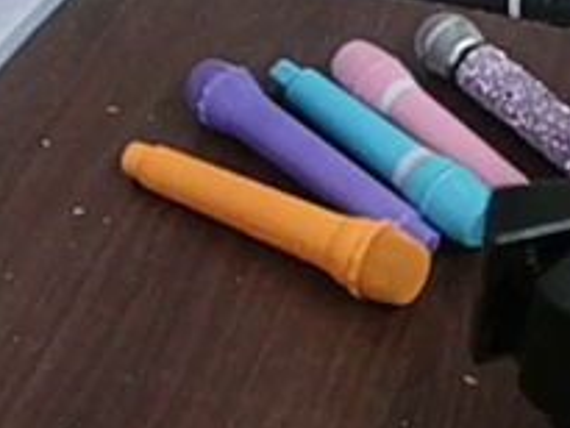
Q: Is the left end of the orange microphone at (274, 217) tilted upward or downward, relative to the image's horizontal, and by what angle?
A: 23 deg upward.
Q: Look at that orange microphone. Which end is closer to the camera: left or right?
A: The right end.
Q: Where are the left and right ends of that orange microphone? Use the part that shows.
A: (124, 152) and (425, 283)
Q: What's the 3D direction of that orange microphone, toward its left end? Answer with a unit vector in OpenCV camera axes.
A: [-0.78, -0.33, 0.53]
